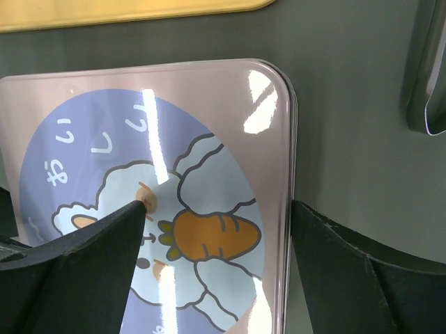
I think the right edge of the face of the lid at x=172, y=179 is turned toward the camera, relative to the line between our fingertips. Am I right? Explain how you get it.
Normal (right, down, forward): x=-0.27, y=0.20, z=-0.94
Line between the fingertips: x=1.00, y=0.01, z=0.01
Result: yes

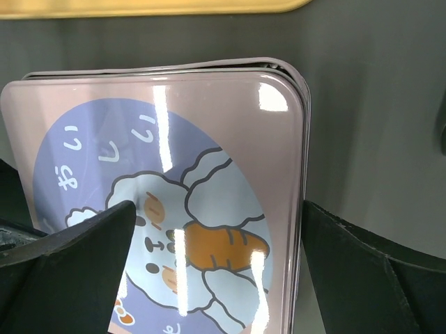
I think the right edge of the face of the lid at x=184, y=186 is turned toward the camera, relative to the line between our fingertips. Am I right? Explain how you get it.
Normal (right, down, forward): x=-0.33, y=0.28, z=-0.90
Line between the fingertips: x=1.00, y=0.01, z=0.01
Result: yes

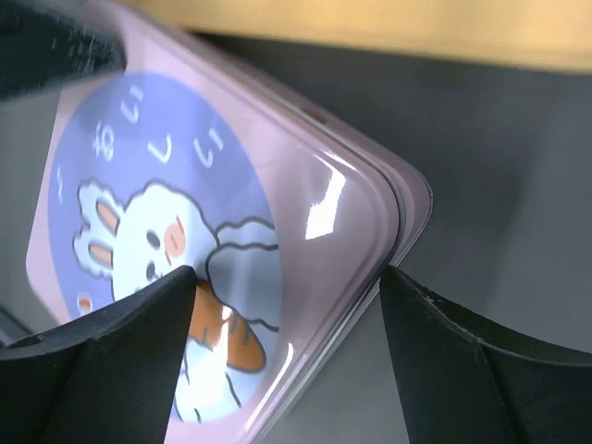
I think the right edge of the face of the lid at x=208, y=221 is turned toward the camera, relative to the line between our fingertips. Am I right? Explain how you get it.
Normal (right, down, forward): x=-0.52, y=0.14, z=-0.85
Line between the fingertips: x=1.00, y=0.01, z=0.01
Result: yes

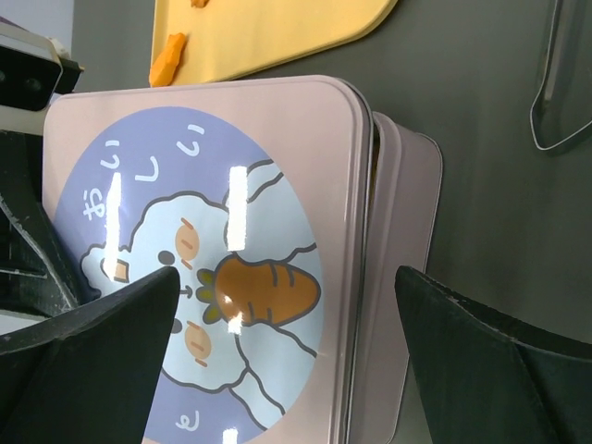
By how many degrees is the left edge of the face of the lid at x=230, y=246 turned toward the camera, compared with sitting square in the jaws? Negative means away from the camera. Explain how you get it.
Normal (right, down, forward): x=-0.43, y=0.05, z=-0.90
Line between the fingertips: x=1.00, y=0.01, z=0.01
Result: -26

